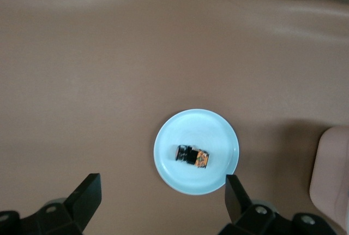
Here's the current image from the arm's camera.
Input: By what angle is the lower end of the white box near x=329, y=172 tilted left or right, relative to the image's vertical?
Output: 5 degrees left.
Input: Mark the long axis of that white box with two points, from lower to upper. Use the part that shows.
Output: x=324, y=224 and x=333, y=124
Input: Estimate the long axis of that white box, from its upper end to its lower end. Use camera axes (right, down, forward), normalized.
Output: x=-0.23, y=0.96, z=-0.14
